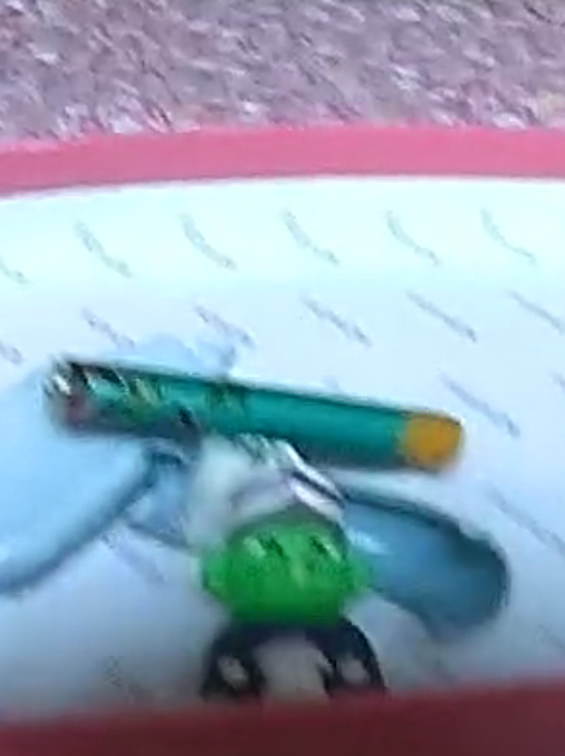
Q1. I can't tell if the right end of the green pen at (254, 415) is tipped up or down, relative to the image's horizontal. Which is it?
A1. down

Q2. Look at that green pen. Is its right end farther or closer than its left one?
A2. farther

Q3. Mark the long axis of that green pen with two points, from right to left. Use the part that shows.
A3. (461, 448) and (47, 387)

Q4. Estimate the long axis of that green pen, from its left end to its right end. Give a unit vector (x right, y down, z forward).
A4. [0.95, 0.16, 0.26]

